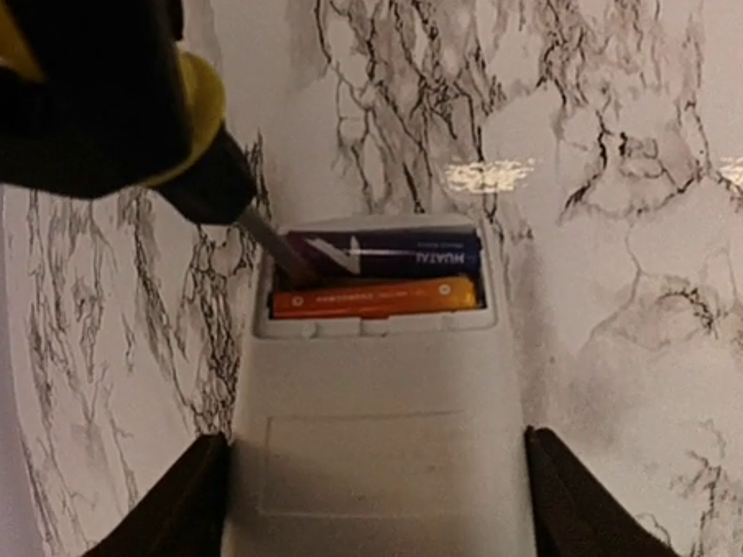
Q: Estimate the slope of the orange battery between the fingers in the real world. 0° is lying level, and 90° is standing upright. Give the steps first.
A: Ends: right (475, 290); left (271, 308)
Axis, left to right (right, down, forward): [0.99, -0.09, -0.07]
Up: [-0.54, 0.11, -0.83]
Result: 29°
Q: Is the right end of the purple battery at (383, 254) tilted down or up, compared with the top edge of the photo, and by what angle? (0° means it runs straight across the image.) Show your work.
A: Ends: right (480, 253); left (285, 253)
Result: 0°
